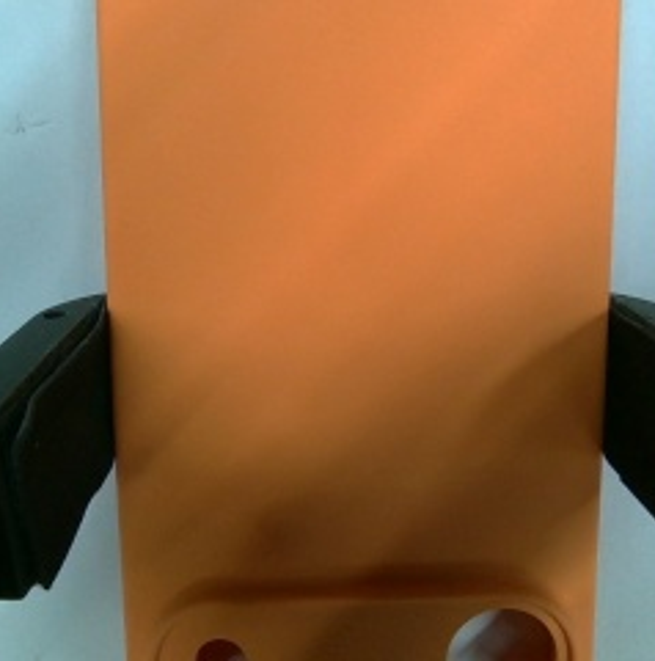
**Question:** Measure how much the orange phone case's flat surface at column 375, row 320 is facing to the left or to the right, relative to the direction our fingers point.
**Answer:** 1° right.

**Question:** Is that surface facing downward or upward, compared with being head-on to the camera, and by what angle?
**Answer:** 6° down.

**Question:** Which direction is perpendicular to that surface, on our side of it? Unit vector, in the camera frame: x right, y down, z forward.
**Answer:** x=0.04, y=0.11, z=-0.99

